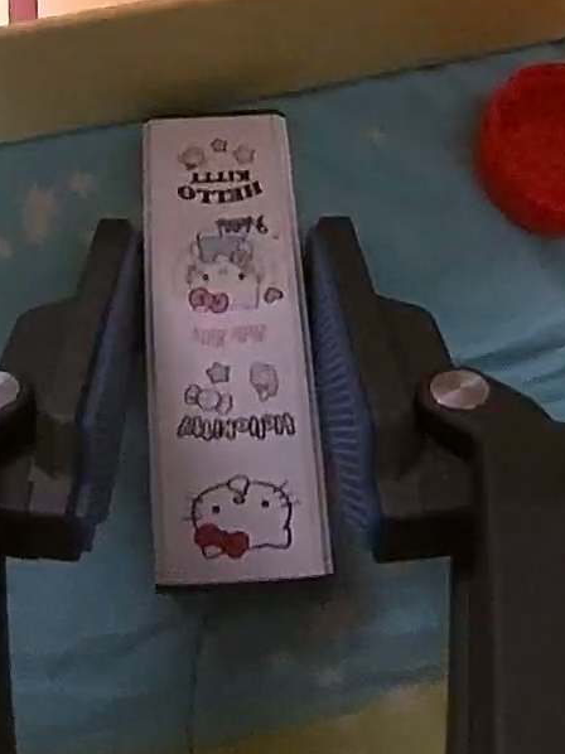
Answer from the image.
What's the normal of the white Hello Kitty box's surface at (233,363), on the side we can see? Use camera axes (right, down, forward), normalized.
(0.08, -0.21, -0.97)
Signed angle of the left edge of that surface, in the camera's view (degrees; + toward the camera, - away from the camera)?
1
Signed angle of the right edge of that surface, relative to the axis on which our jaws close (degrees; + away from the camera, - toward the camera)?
0
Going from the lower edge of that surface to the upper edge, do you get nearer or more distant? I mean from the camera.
more distant
